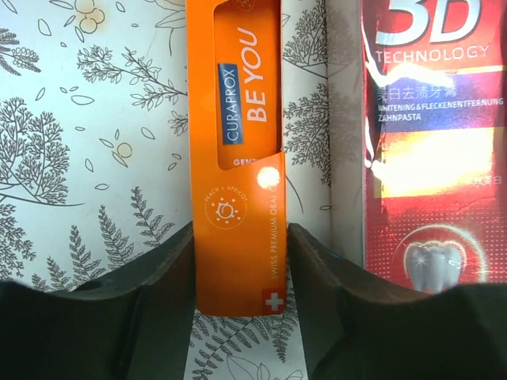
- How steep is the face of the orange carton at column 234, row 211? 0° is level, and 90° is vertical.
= 4 deg
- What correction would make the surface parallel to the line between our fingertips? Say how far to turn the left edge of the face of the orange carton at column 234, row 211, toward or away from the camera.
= turn it away from the camera by 3 deg
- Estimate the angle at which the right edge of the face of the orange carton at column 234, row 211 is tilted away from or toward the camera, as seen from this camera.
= away by 1 deg
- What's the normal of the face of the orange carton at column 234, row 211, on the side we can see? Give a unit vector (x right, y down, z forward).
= x=0.07, y=0.06, z=-1.00
